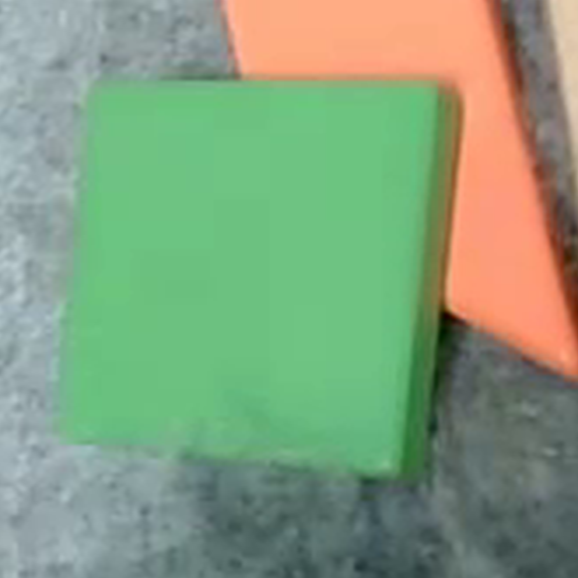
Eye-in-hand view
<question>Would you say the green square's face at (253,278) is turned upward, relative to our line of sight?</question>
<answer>yes</answer>
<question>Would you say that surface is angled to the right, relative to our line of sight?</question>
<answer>no</answer>
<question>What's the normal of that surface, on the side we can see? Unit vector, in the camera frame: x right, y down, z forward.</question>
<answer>x=-0.18, y=-0.27, z=-0.95</answer>
